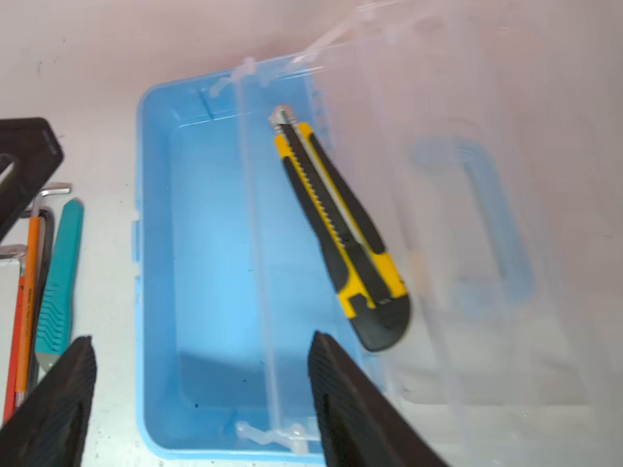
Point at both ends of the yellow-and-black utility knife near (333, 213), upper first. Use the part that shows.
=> (277, 107) and (401, 343)
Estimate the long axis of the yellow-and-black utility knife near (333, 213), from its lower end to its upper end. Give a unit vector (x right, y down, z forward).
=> (-0.42, -0.89, 0.18)
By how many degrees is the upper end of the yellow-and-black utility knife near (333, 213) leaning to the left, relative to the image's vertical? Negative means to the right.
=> 28
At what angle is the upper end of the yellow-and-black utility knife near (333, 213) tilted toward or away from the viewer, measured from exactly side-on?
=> Away by 13°.
